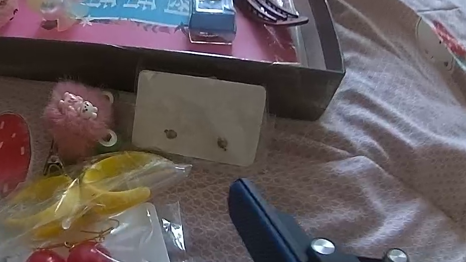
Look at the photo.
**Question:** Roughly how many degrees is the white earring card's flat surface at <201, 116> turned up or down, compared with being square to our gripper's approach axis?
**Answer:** 11 deg up

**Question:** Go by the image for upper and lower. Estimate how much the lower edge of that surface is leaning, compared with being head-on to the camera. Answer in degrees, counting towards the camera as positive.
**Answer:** -7

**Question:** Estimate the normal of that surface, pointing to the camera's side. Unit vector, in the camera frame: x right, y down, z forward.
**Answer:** x=0.02, y=0.18, z=-0.98

